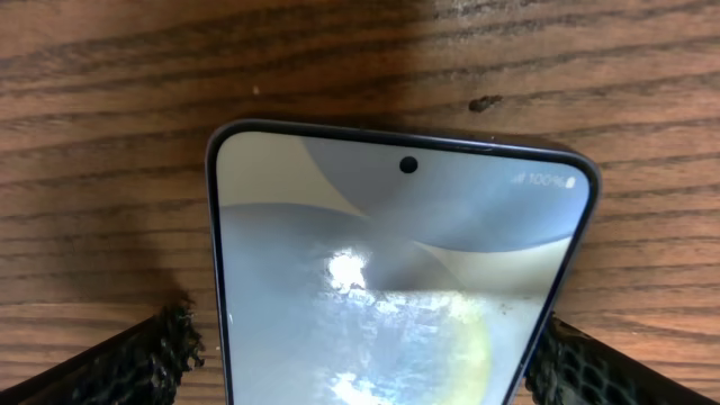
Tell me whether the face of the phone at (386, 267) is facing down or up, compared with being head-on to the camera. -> Down
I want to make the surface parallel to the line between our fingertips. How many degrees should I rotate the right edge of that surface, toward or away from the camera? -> 0°
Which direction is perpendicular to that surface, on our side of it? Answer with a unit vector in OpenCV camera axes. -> [-0.01, 0.42, -0.91]
